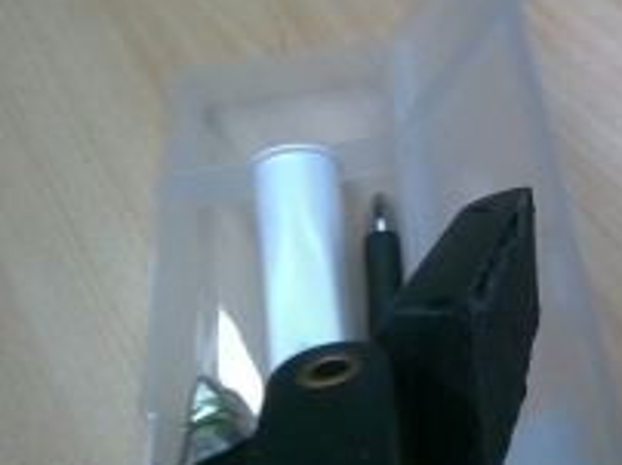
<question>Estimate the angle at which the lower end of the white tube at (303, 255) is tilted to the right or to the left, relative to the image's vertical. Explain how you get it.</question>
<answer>Ends: lower (312, 366); upper (293, 145)
Result: 5 degrees to the right</answer>
